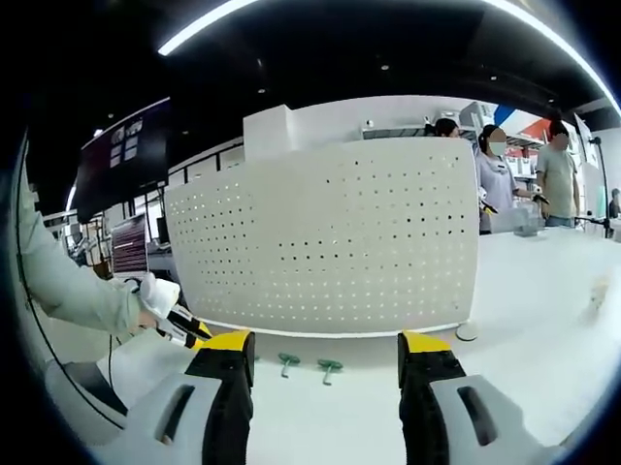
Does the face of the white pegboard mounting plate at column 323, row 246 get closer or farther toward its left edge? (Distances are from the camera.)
farther

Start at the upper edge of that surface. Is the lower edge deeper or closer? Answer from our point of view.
deeper

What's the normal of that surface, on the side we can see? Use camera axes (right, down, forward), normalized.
[-0.26, 0.17, -0.95]

